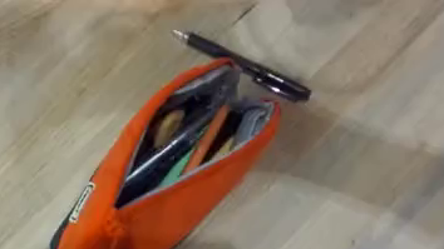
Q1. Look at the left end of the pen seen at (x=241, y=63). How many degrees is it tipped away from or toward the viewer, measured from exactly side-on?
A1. 3 degrees away

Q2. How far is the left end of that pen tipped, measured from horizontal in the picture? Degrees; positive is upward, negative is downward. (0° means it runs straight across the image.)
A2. 28

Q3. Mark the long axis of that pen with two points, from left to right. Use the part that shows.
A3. (x=174, y=28) and (x=308, y=98)

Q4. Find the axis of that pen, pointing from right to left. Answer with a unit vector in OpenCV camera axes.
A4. x=-0.88, y=-0.48, z=0.03

